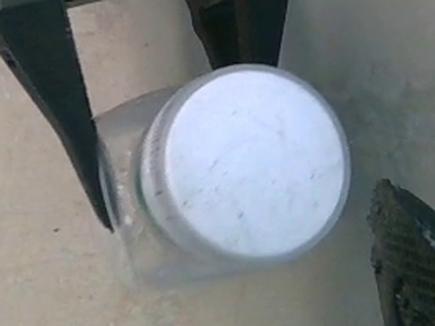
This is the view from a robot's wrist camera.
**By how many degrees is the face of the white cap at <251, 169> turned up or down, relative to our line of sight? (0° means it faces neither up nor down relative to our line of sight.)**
Up by 3 degrees

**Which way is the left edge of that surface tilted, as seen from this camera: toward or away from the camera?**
Toward the camera

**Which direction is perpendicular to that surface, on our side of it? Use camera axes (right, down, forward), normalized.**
x=0.18, y=-0.06, z=-0.98

